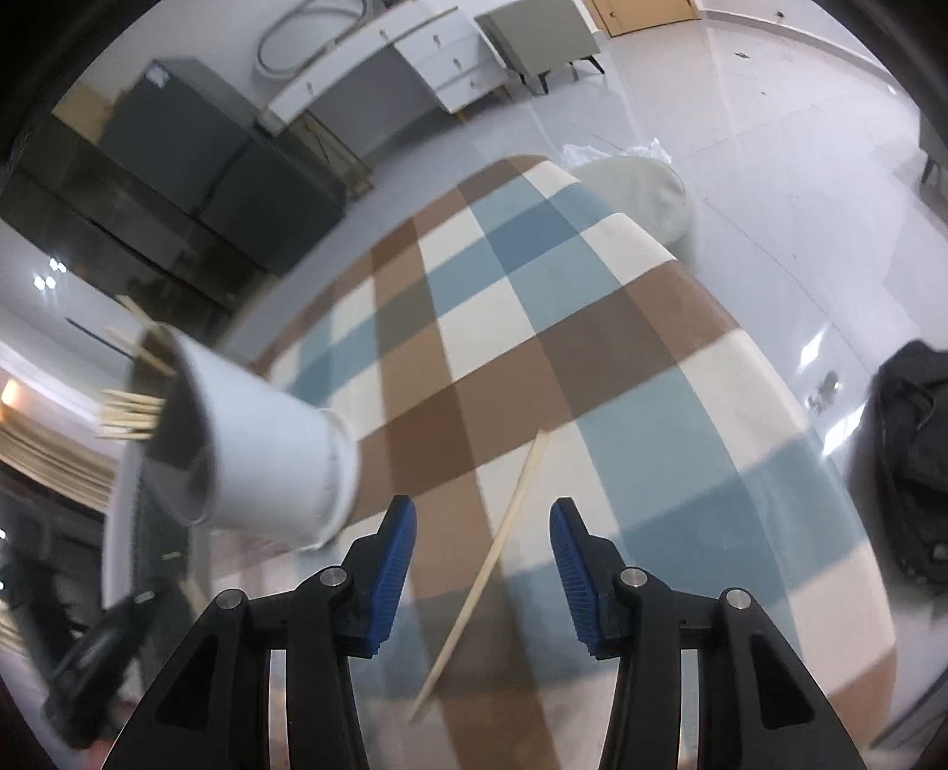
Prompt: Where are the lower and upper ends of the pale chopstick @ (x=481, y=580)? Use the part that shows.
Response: (x=410, y=720) and (x=545, y=432)

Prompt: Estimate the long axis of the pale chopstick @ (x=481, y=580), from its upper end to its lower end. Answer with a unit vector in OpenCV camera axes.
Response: (-0.40, 0.89, -0.22)

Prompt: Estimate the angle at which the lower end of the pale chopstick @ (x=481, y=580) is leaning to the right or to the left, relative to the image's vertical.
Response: To the left by 25°

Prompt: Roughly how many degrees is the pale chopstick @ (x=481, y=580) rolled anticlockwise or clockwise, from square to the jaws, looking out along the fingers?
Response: Clockwise by 25°

